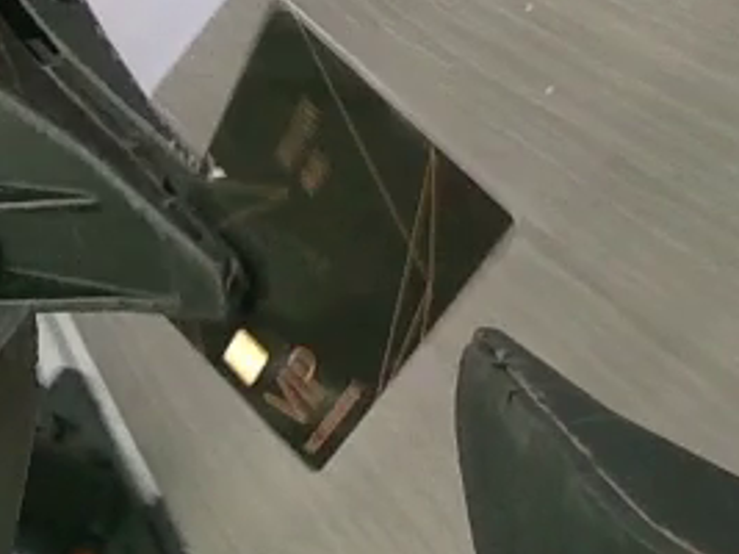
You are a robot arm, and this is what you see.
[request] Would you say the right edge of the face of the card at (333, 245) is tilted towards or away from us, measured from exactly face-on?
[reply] towards
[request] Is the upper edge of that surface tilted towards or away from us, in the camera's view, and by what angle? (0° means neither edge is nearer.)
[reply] 21 degrees towards
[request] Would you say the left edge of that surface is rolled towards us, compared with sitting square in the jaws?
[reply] no
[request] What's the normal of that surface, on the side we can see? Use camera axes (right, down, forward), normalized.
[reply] (-0.55, 0.32, -0.77)
